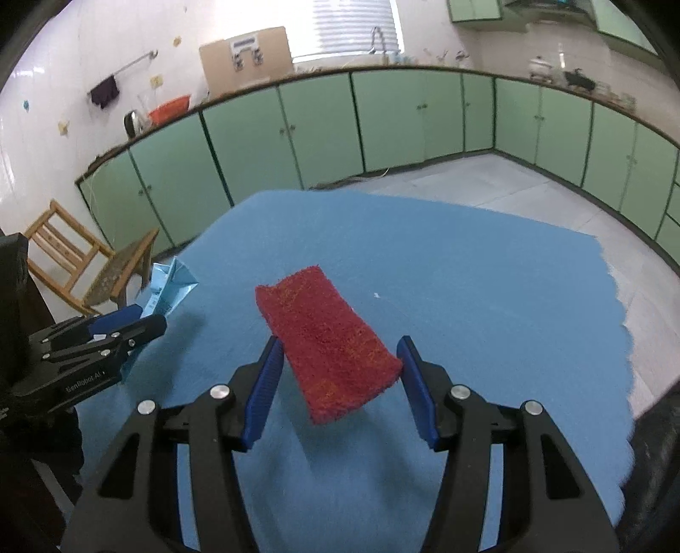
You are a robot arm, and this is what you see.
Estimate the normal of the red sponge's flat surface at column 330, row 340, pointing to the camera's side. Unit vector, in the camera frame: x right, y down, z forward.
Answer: [-0.07, -0.76, -0.65]
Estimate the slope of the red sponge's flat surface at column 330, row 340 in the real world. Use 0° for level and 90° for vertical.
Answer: 6 degrees
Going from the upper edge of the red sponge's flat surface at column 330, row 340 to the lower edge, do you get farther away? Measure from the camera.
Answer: nope
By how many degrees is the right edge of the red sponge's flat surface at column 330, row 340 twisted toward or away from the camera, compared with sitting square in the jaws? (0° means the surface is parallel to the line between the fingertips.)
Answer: 4 degrees toward the camera
